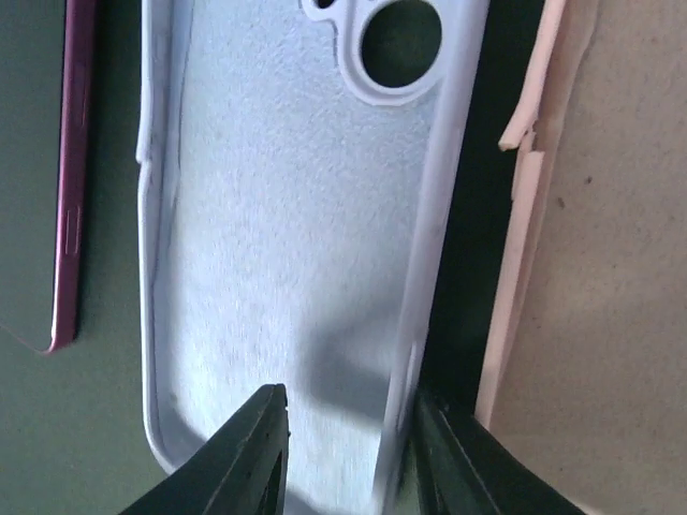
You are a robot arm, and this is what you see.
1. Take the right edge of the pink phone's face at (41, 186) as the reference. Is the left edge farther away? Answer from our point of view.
Yes.
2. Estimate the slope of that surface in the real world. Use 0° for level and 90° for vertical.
1 degree.
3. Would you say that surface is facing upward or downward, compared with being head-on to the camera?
Down.
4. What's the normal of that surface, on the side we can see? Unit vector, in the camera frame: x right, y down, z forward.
(-0.42, 0.21, -0.88)
